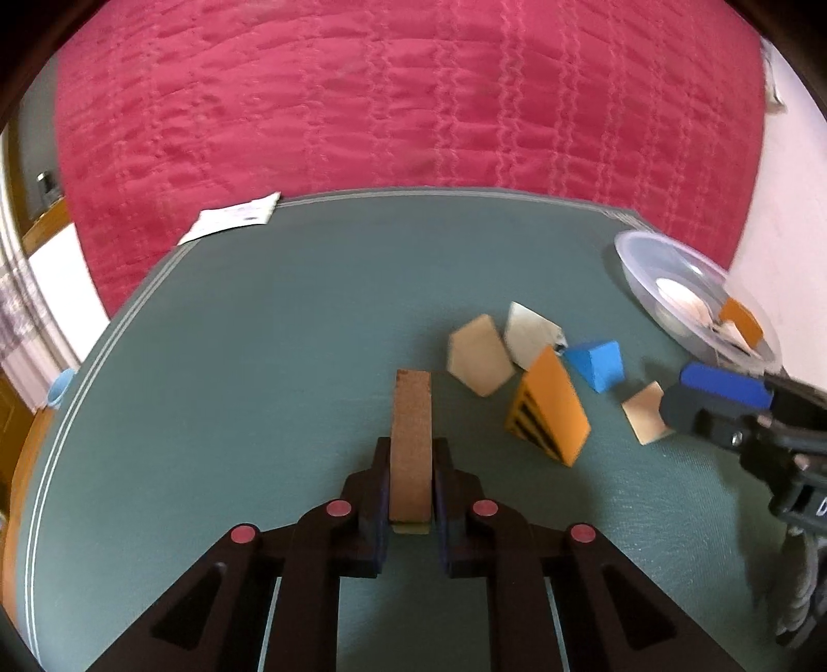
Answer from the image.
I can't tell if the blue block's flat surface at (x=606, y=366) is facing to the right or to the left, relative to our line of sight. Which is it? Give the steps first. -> Normal (right, down, forward): (0.23, -0.03, -0.97)
Result: Right.
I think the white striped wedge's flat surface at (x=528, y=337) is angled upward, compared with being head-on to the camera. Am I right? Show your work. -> Normal (right, down, forward): (-0.71, 0.46, -0.53)
Result: No.
